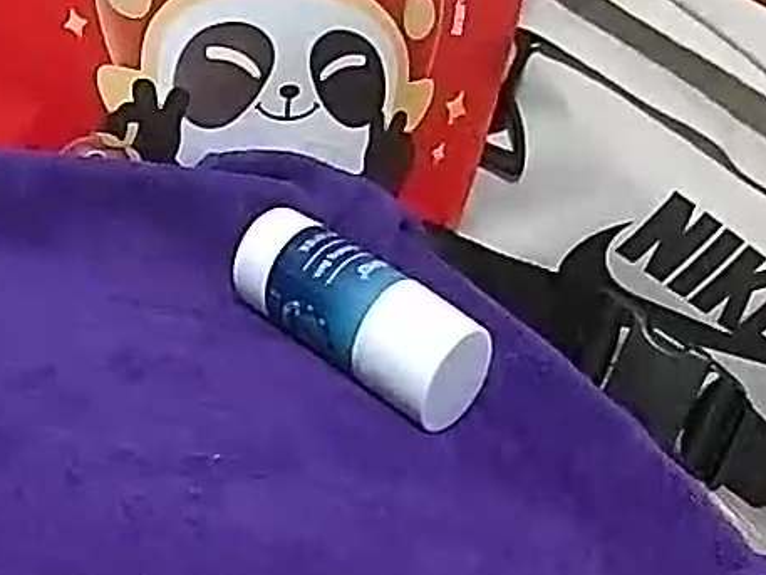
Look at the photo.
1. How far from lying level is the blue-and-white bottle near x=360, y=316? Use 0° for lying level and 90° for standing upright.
1 degree.
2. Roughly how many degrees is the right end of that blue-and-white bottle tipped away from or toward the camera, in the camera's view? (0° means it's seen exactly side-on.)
Toward by 26 degrees.
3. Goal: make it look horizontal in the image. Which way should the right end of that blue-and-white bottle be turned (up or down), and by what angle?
Turn it up by 35 degrees.
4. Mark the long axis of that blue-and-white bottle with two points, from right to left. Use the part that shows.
x=474, y=401 and x=240, y=239
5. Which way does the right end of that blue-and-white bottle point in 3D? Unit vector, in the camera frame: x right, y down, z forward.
[0.77, 0.47, -0.43]
